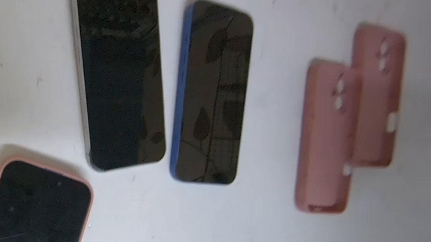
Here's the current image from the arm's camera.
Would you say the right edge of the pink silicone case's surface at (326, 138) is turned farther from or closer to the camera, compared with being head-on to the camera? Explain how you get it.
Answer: Normal (right, down, forward): x=0.76, y=-0.05, z=-0.65
Result: Farther.
